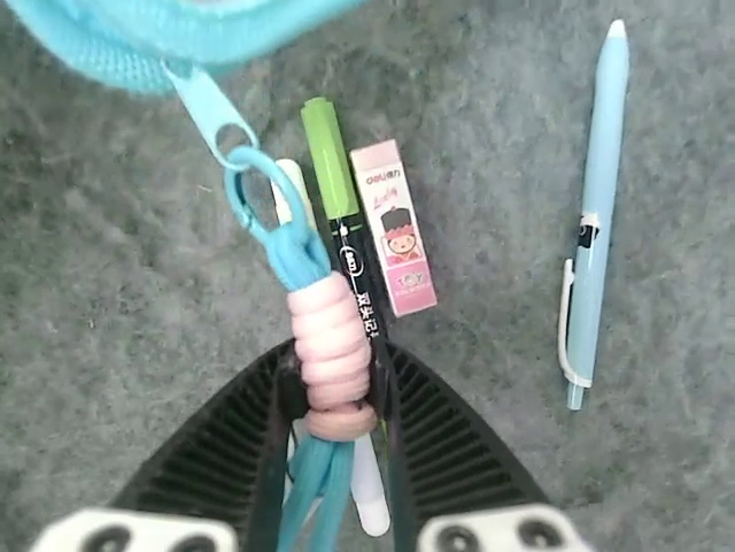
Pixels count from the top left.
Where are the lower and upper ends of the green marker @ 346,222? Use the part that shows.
376,338 and 313,98
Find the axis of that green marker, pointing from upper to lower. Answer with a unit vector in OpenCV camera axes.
x=0.25, y=0.96, z=0.15
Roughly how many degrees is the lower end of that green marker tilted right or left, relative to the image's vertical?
right by 15 degrees
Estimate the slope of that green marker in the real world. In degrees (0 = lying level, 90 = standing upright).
1 degree
